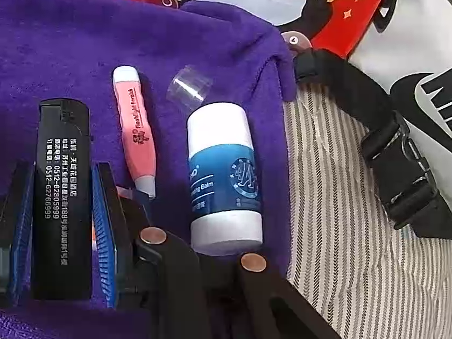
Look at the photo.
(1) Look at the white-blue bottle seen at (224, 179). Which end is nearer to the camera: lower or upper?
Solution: Lower
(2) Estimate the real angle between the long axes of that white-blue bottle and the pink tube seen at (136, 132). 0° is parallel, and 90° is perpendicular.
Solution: 12°
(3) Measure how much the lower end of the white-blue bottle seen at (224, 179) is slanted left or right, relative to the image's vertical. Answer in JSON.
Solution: {"direction": "right", "degrees": 3}
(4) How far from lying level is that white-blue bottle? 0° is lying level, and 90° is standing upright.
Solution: 0°
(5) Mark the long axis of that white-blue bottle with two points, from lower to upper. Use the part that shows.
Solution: (226, 255) and (217, 103)
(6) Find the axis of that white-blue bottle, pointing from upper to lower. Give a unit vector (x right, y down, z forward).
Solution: (0.09, 0.91, -0.41)
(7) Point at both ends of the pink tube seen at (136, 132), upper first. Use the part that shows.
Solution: (123, 66) and (148, 199)
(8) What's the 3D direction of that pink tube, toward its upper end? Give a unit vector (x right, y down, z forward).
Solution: (-0.29, -0.90, 0.33)
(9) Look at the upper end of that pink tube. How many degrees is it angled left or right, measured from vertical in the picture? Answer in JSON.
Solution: {"direction": "left", "degrees": 11}
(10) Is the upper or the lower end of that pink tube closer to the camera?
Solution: Lower
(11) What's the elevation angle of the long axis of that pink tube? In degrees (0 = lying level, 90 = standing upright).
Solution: 1°
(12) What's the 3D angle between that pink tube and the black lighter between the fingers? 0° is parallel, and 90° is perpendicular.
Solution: 8°
